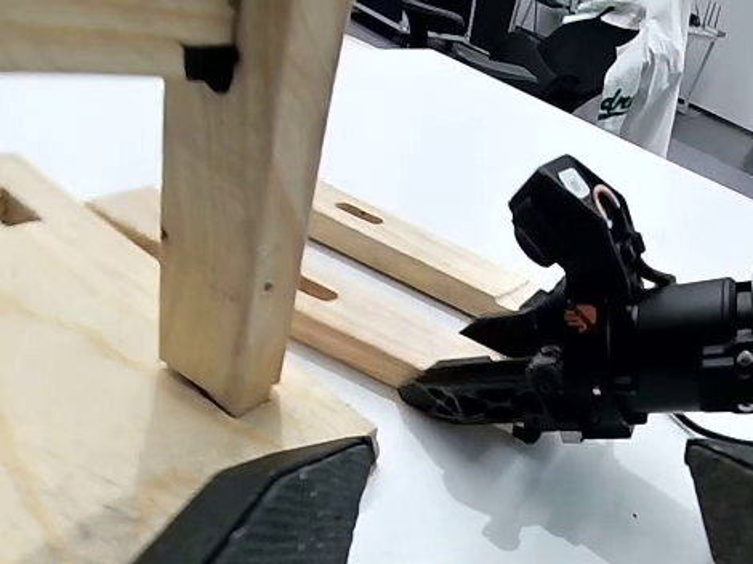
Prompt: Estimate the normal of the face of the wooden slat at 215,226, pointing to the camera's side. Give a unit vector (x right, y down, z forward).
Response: (-0.59, 0.28, -0.76)

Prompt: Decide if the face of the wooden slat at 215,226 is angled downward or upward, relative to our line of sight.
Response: Downward.

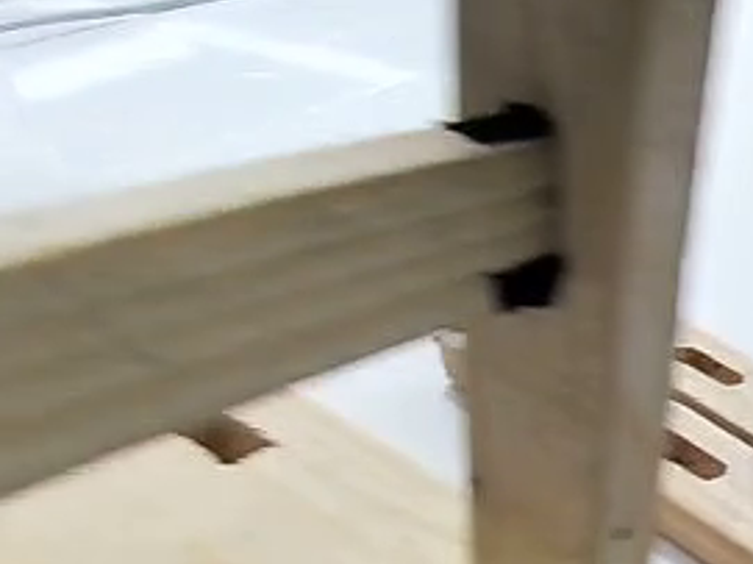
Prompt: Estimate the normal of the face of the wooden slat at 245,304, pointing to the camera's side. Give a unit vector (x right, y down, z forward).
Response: (0.51, 0.27, -0.82)

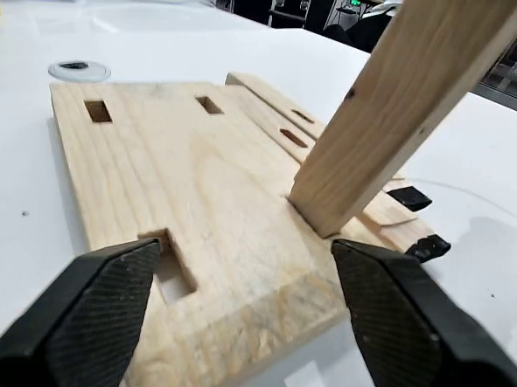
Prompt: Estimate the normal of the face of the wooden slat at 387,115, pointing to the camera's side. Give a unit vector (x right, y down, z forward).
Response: (-0.72, 0.11, -0.68)

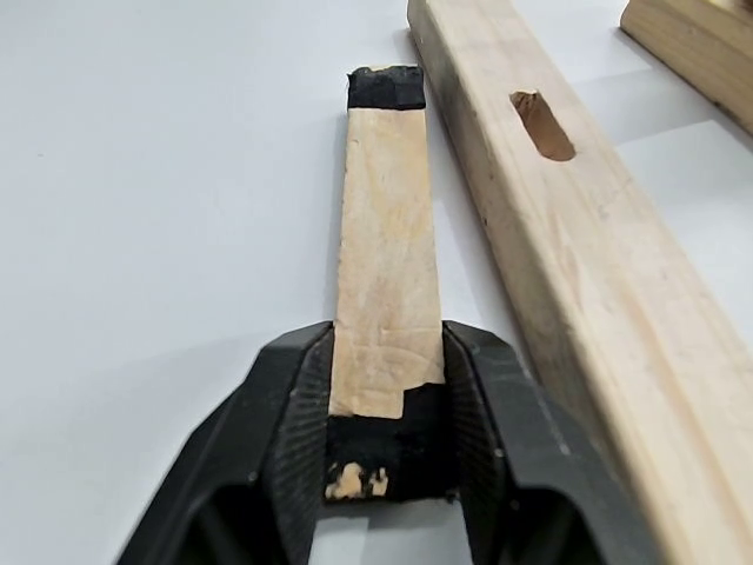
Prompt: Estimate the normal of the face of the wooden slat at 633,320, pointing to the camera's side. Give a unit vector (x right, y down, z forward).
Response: (0.00, -0.57, -0.82)

